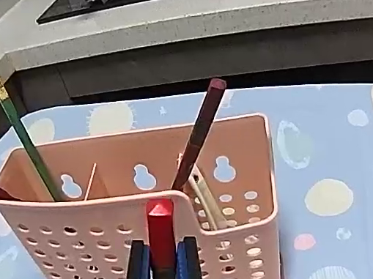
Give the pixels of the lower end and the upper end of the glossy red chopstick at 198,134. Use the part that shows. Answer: 176,190 and 220,78
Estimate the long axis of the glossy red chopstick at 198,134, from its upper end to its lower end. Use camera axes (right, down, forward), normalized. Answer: [-0.26, 0.69, 0.68]
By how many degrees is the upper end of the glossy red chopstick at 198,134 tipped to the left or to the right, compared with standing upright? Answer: 26° to the right
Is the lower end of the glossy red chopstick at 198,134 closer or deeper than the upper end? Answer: deeper
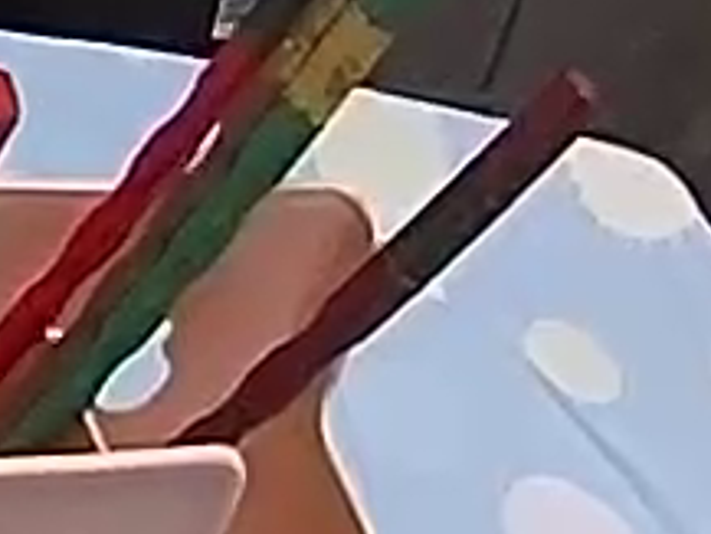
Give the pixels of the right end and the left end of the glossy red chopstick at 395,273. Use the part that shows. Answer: 590,85 and 192,453
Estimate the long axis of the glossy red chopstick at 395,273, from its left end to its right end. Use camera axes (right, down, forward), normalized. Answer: [0.73, -0.62, -0.29]
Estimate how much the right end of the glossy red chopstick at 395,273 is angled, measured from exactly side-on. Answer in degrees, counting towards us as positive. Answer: 16
